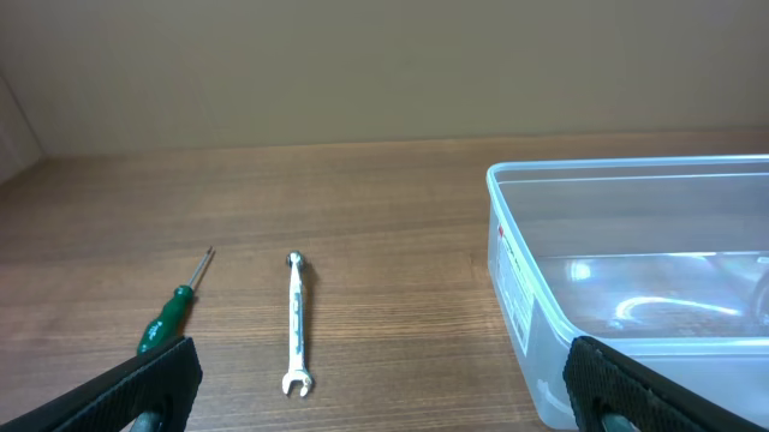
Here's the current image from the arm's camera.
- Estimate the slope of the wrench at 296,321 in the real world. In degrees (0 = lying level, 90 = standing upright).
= 10°
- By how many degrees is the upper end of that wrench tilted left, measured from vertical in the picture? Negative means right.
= 1
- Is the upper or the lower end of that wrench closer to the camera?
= lower
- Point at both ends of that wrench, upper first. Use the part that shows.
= 295,251 and 297,397
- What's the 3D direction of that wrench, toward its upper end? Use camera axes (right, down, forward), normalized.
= x=-0.17, y=-0.68, z=0.72
